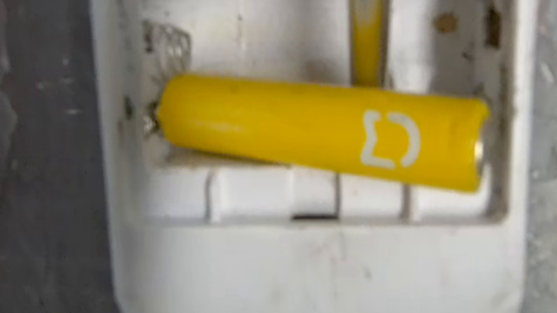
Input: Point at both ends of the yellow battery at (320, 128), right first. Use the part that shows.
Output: (484, 149) and (157, 107)
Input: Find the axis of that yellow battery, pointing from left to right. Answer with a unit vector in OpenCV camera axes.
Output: (0.94, 0.13, -0.32)
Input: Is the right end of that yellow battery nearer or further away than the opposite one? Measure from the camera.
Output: nearer
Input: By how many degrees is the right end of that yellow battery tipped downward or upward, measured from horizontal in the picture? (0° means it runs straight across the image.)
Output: 7 deg down
